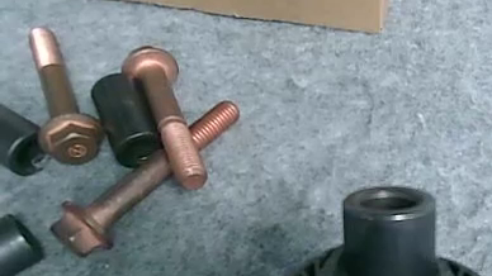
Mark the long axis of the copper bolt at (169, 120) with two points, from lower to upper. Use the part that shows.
(193, 189) and (144, 47)
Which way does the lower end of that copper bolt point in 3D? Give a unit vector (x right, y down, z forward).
x=0.27, y=0.63, z=-0.73
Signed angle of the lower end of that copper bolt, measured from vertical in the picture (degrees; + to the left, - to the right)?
-19
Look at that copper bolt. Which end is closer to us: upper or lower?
The lower end
